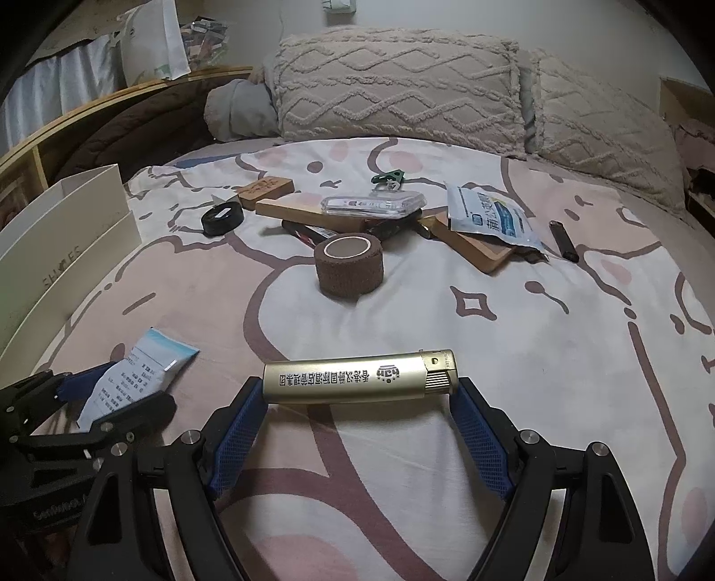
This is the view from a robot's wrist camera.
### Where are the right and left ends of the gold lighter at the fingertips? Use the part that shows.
(457, 371) and (262, 384)

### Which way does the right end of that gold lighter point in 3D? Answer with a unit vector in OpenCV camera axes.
(1.00, -0.09, -0.04)

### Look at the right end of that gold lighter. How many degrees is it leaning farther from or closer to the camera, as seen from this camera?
Closer by 4°

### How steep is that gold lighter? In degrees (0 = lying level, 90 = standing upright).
2°

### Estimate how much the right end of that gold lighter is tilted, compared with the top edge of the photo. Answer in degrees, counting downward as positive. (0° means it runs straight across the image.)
-4

